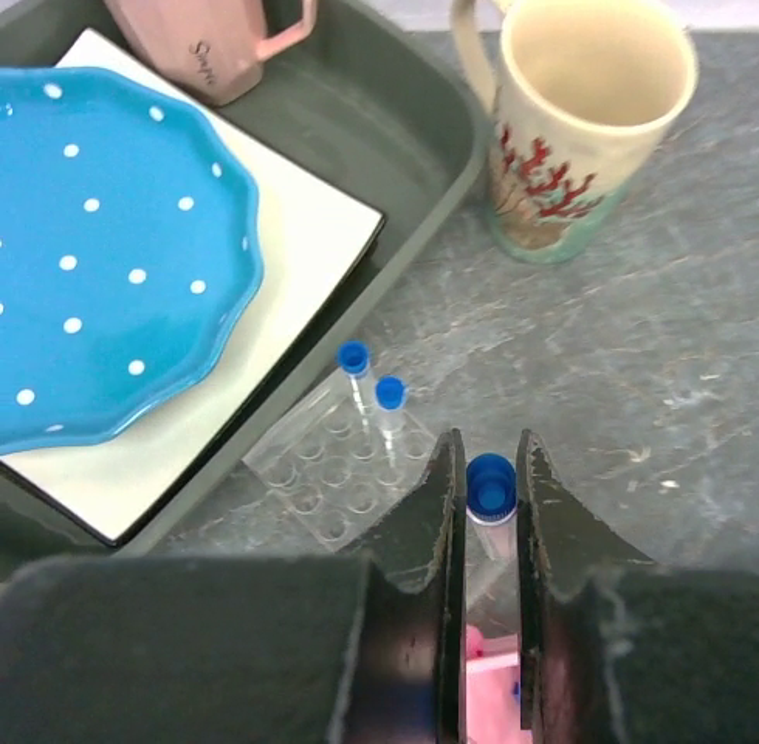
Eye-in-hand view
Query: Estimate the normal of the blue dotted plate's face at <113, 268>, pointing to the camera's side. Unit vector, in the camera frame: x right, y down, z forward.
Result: (-0.05, -0.23, -0.97)
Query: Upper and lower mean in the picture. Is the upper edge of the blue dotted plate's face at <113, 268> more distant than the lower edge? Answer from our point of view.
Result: Yes
